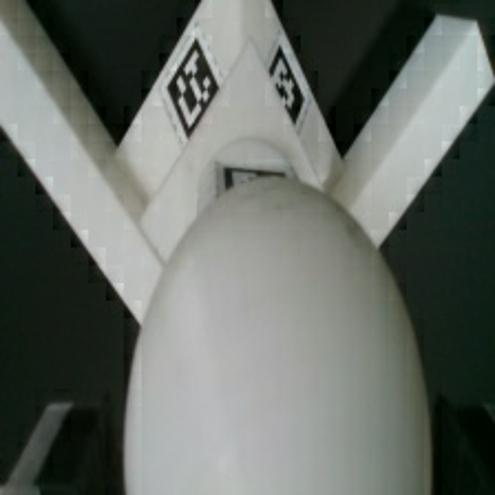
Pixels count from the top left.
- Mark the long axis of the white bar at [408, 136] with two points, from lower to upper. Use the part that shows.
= [348, 227] and [478, 28]
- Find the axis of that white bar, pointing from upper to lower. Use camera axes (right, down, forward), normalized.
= (-0.73, 0.66, 0.15)
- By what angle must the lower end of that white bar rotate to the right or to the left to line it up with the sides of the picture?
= turn it 33° to the right
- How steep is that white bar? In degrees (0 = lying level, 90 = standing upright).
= 2°
